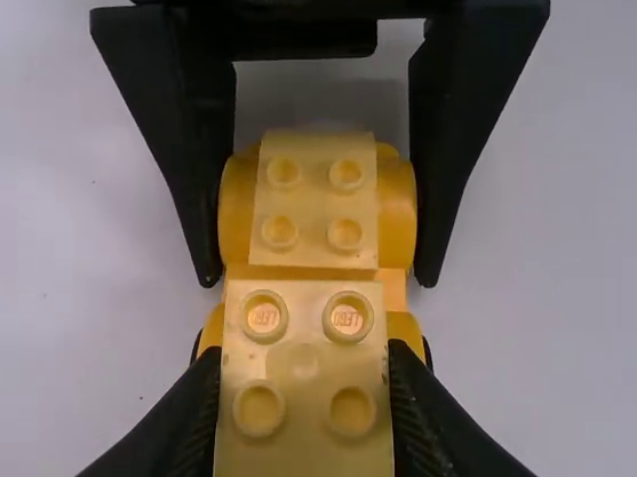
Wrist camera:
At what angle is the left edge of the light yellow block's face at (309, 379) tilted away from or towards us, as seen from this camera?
2 deg away from us
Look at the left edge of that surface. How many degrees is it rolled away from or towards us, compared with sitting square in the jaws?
3 deg away from us
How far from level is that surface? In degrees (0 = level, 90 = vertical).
3 deg
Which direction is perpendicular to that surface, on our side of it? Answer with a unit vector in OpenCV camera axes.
[-0.02, -0.30, -0.95]
